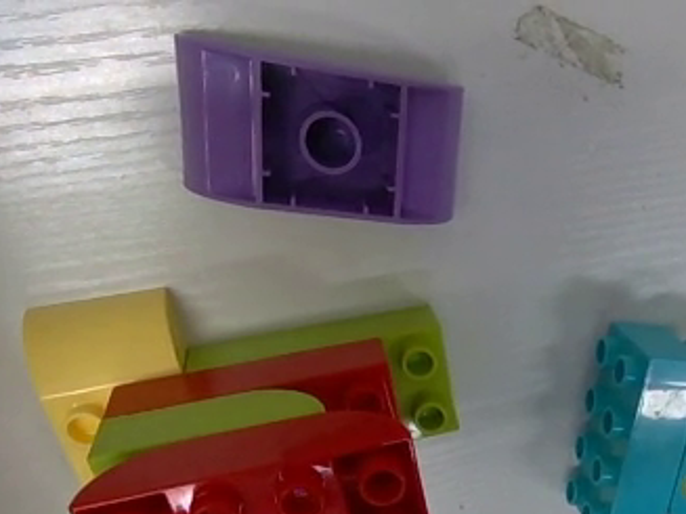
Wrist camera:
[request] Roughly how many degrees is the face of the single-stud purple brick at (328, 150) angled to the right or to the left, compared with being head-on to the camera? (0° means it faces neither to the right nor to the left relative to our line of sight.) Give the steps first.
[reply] Normal (right, down, forward): (0.11, 0.25, -0.96)
Result: 6 degrees right.
